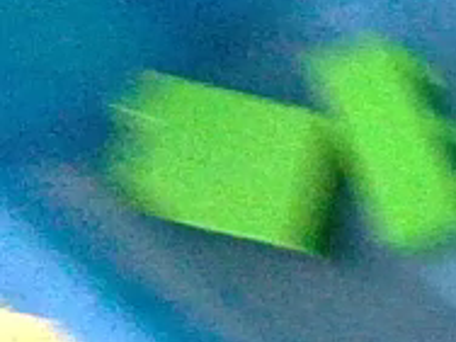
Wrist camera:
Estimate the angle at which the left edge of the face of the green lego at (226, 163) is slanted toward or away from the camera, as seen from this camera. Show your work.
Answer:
Normal (right, down, forward): x=-0.26, y=-0.18, z=-0.95
Result: away by 15 degrees
